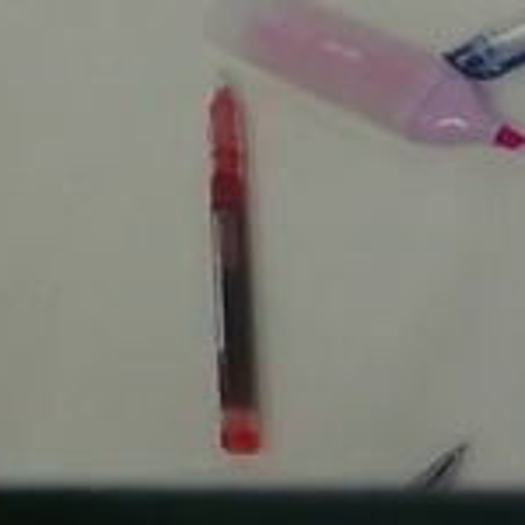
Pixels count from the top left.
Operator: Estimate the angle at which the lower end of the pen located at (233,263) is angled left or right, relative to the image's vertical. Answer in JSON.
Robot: {"direction": "right", "degrees": 3}
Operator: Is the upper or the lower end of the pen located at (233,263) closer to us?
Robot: The lower end.
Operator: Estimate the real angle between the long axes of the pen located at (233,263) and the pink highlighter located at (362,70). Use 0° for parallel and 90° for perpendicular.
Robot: 49 degrees.
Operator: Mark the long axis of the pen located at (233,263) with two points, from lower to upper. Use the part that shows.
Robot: (241,453) and (224,78)
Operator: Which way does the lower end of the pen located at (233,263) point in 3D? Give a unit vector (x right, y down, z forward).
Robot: [0.03, 0.93, -0.37]
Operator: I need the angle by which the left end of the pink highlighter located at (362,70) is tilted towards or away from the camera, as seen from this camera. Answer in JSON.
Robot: {"direction": "away", "degrees": 33}
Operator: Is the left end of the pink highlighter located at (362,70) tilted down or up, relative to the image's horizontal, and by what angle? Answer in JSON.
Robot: {"direction": "up", "degrees": 25}
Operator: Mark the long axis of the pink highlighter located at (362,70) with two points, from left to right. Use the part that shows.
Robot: (215,3) and (524,145)
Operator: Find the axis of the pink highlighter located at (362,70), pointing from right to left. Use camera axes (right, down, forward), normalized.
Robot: [-0.71, -0.48, 0.53]
